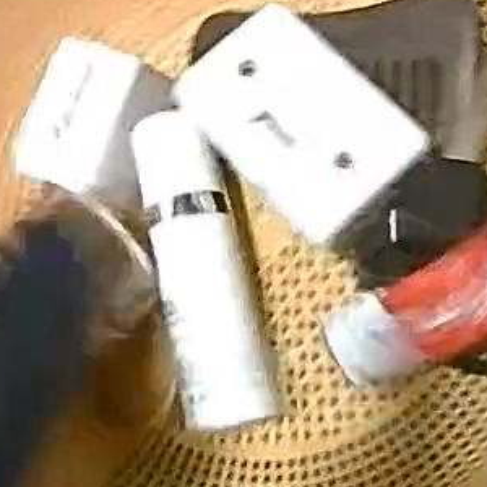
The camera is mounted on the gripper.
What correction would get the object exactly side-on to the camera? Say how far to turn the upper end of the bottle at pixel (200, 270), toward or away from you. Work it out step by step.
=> Ends: upper (164, 112); lower (240, 427)
Axis, lower to upper (right, down, forward): (-0.23, -0.93, 0.30)
Result: Turn it 17 degrees toward me.
